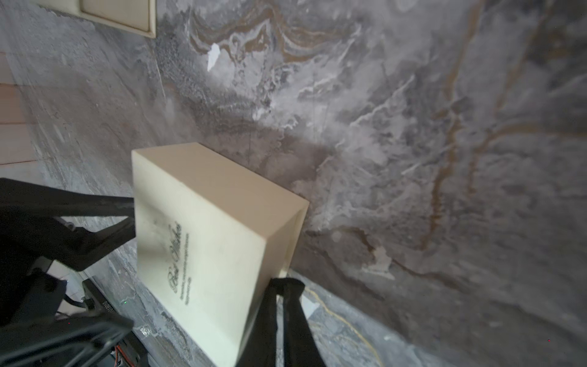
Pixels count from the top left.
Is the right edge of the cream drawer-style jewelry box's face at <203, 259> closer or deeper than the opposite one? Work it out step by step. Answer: Normal (right, down, forward): x=-0.45, y=0.22, z=-0.87
Result: Closer.
